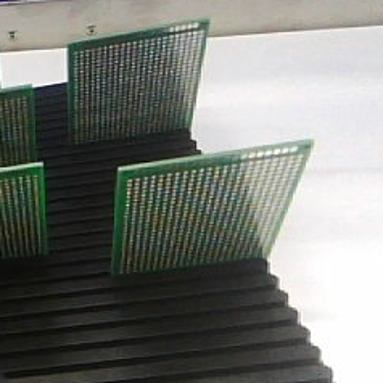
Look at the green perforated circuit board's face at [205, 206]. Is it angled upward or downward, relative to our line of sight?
Downward

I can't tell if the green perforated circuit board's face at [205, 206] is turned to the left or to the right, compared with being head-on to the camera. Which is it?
To the right

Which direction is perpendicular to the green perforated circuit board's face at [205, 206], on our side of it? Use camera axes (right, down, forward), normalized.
(0.29, 0.81, -0.50)

